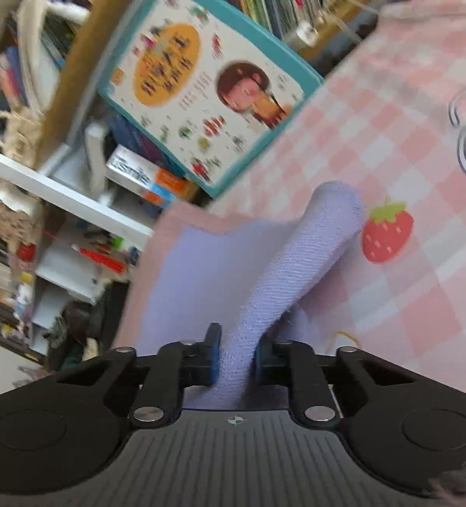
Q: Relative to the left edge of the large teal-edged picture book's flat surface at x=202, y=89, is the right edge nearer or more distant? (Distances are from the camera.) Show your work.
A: Normal (right, down, forward): x=-0.36, y=0.56, z=-0.75
Result: Nearer
